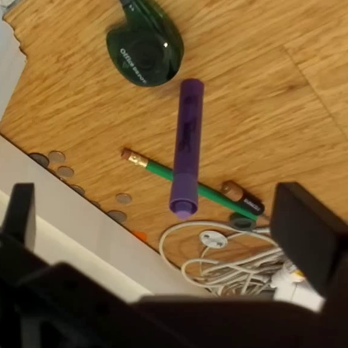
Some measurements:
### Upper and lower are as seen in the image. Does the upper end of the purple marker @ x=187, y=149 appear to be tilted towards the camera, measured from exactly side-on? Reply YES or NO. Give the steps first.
Ends: upper x=193, y=78; lower x=181, y=218
Axis, lower to upper (right, down, forward): [0.09, -0.77, 0.63]
Result: NO

